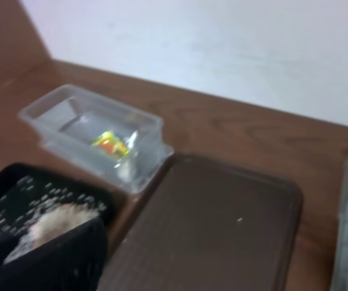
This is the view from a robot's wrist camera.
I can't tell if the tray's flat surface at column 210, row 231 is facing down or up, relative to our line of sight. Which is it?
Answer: Up.
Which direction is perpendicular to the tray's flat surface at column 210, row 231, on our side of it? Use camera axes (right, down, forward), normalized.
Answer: (-0.18, -0.68, -0.71)
